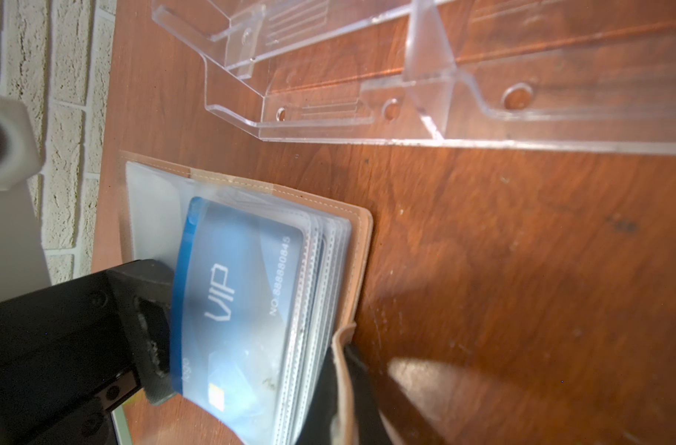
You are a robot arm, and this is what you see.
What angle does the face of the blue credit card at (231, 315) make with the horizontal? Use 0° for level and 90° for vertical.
21 degrees.
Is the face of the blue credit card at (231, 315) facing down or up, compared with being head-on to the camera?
Down.
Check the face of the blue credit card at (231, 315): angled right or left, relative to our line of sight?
Left.
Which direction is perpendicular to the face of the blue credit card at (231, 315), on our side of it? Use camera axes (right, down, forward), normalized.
x=-0.33, y=0.13, z=-0.93
